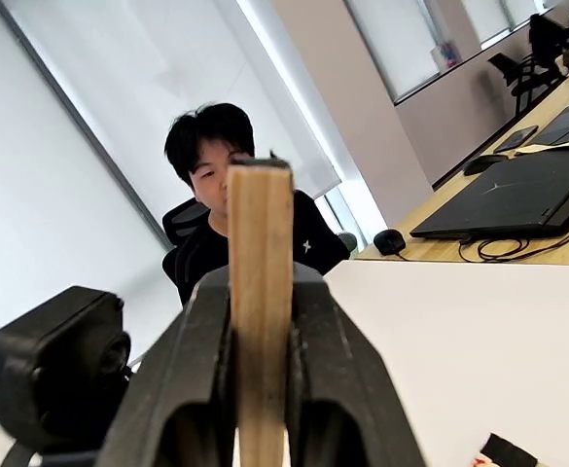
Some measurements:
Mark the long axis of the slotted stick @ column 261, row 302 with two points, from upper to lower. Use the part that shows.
column 263, row 165 and column 259, row 466
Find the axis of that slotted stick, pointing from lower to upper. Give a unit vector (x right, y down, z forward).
x=0.03, y=-0.98, z=-0.18
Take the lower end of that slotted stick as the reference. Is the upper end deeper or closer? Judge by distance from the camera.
closer
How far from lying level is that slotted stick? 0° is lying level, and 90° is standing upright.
59 degrees
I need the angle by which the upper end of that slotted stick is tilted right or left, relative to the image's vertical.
right by 1 degree
